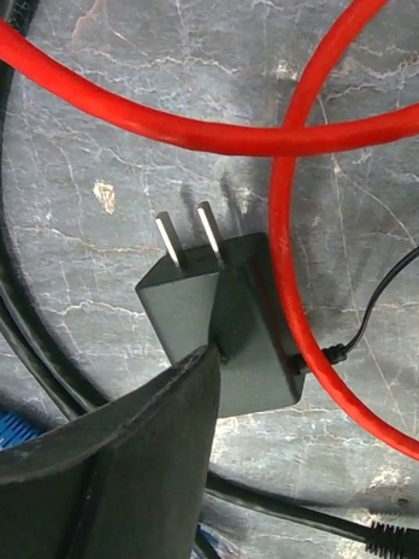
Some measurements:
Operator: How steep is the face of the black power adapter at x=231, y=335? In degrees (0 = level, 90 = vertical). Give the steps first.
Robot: Normal (right, down, forward): x=-0.26, y=0.40, z=-0.88
Up: x=-0.27, y=0.44, z=-0.86
Result: 2°
